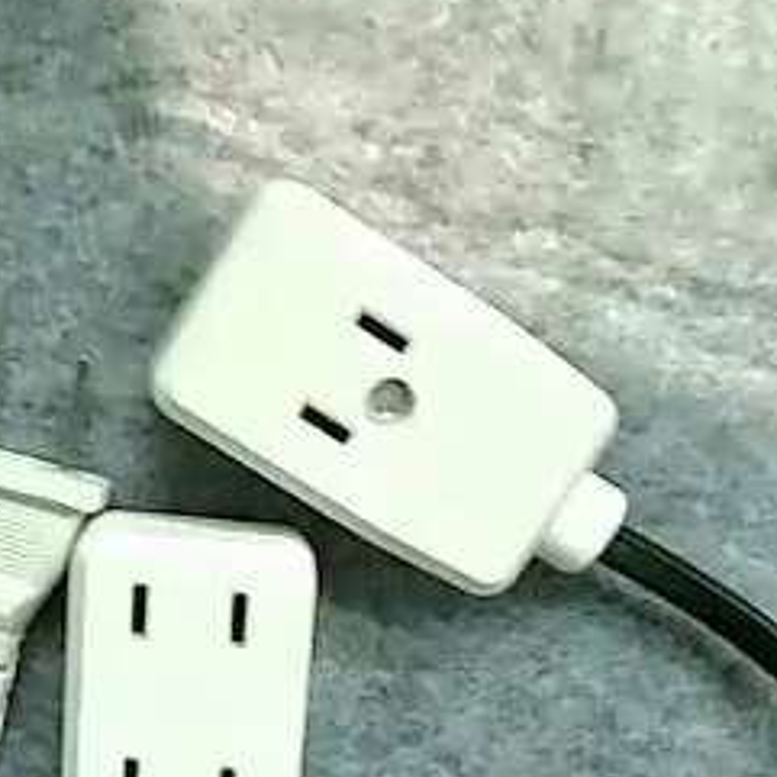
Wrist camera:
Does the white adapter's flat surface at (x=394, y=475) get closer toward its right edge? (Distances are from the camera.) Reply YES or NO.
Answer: NO
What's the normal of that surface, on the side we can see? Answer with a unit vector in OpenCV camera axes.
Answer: (0.18, 0.02, -0.98)
